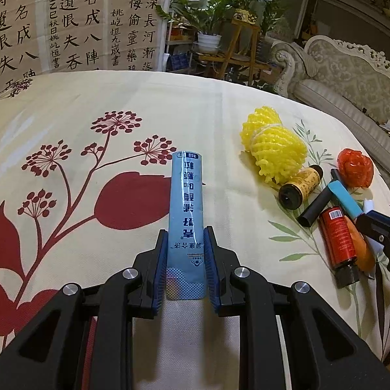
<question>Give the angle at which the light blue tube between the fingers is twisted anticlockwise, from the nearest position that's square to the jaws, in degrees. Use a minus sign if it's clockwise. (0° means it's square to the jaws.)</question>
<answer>-1</answer>
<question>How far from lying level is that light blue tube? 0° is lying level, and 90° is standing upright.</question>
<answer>26°</answer>
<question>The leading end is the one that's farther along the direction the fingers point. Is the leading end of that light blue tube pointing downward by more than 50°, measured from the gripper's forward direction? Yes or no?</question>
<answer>No</answer>
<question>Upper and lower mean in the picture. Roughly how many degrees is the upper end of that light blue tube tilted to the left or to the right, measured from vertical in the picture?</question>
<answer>1° right</answer>
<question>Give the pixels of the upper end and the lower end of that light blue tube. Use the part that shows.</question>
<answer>(187, 151) and (184, 299)</answer>
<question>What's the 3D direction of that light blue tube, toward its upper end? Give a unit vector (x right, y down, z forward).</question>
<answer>[0.01, -0.98, 0.19]</answer>
